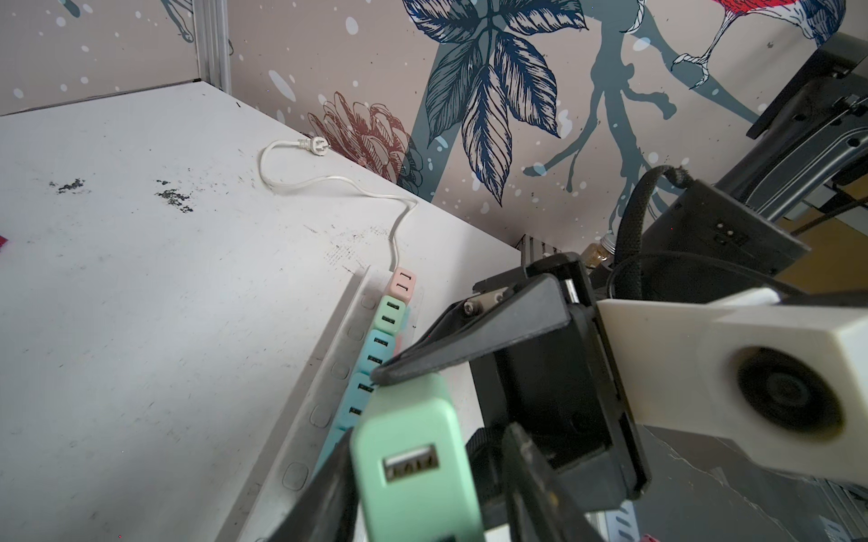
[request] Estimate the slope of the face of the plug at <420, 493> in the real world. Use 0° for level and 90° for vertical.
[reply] 43°
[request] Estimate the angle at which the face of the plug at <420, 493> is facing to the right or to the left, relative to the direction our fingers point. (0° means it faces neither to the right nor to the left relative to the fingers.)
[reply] 0°
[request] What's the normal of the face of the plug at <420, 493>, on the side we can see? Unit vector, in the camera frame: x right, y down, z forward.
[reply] x=0.02, y=-0.15, z=-0.99
